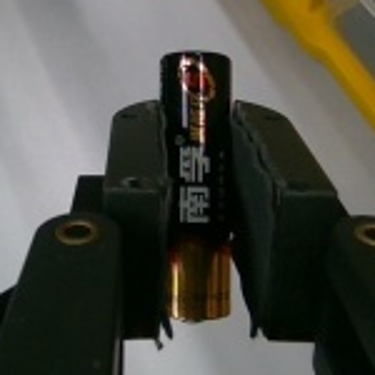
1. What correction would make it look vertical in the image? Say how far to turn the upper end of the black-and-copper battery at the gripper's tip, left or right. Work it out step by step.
Ends: upper [197, 52]; lower [200, 321]
Result: turn it right by 1 degree
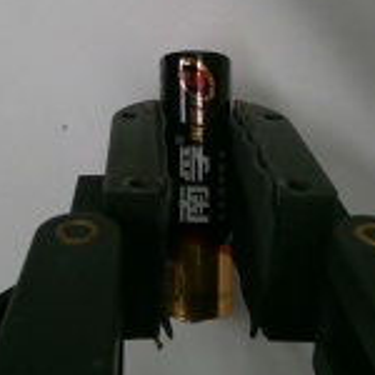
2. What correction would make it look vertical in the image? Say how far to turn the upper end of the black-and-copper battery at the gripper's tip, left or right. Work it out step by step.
Ends: upper [195, 50]; lower [201, 321]
Result: turn it right by 1 degree
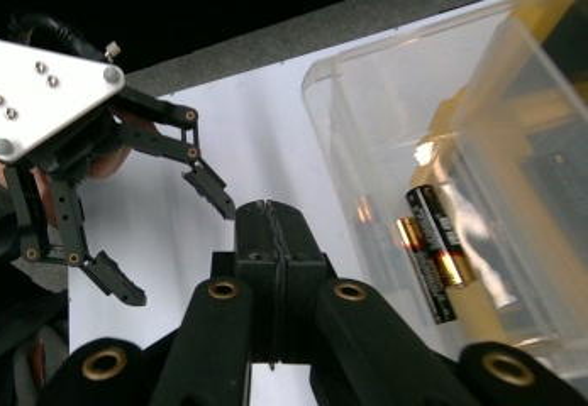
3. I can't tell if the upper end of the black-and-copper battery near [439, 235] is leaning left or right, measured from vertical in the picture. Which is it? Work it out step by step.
Ends: upper [420, 185]; lower [460, 287]
Result: left
